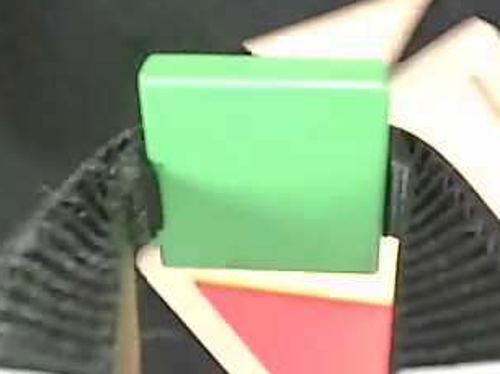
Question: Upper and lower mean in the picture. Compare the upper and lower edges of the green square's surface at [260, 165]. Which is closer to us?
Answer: Upper

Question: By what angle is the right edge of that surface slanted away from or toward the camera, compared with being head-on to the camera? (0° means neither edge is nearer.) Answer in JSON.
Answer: {"direction": "toward", "degrees": 5}

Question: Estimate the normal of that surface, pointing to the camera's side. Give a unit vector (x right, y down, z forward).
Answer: x=-0.08, y=0.55, z=-0.83

